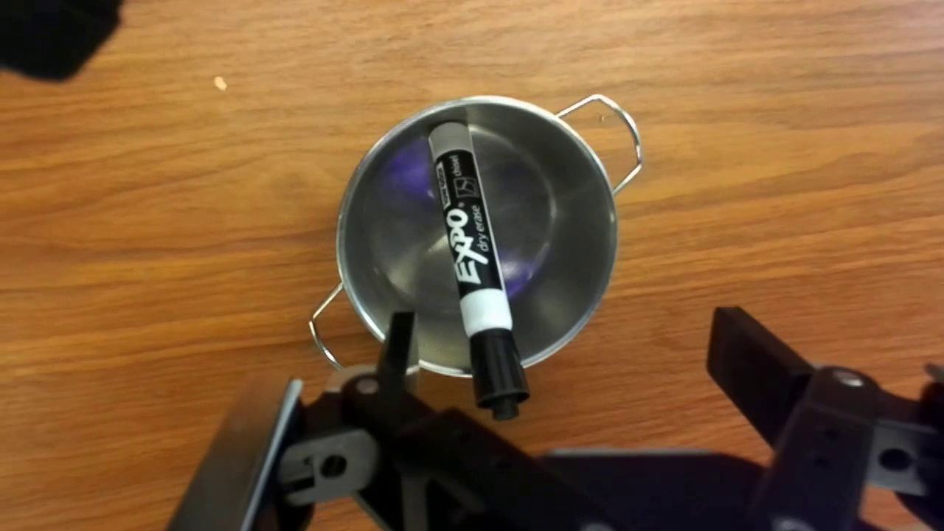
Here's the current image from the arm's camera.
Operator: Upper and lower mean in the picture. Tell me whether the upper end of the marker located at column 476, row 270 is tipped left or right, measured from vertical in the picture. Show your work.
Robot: Ends: upper column 447, row 122; lower column 506, row 419
Result: left
